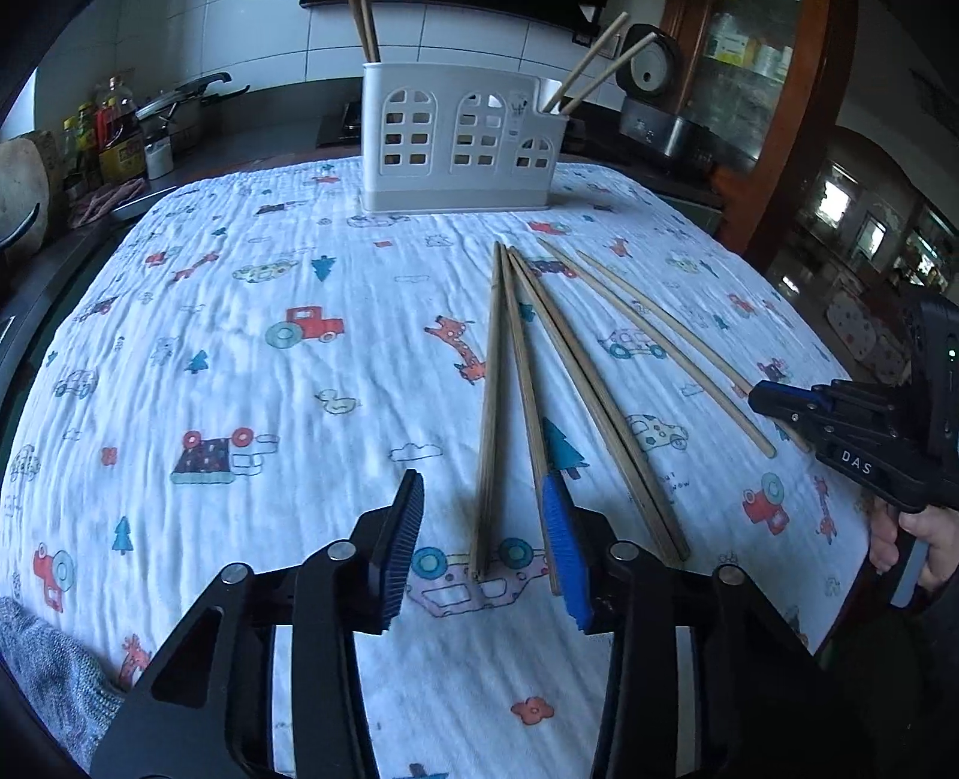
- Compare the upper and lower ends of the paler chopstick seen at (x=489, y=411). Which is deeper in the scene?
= Upper.
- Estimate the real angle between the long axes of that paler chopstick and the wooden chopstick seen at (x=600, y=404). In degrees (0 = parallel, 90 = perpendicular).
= 19 deg.
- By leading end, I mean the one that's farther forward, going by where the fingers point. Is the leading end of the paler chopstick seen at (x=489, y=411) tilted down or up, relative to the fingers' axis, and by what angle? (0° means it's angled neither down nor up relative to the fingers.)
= Up by 34 deg.
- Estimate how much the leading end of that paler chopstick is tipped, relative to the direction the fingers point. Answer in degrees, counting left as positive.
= -4
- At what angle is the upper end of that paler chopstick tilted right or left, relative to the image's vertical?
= Right by 3 deg.
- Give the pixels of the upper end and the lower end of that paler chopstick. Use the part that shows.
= (x=499, y=242) and (x=479, y=580)
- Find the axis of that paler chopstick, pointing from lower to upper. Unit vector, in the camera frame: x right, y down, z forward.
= (0.06, -0.76, 0.64)
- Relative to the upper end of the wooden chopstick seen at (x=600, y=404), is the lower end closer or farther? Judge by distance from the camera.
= Closer.
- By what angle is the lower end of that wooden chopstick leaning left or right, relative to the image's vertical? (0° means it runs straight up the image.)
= Right by 29 deg.
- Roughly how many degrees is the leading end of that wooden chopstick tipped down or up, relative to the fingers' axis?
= Up by 37 deg.
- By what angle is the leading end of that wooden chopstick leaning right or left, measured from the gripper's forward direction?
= Left by 19 deg.
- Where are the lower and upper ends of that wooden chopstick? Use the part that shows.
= (x=679, y=564) and (x=507, y=249)
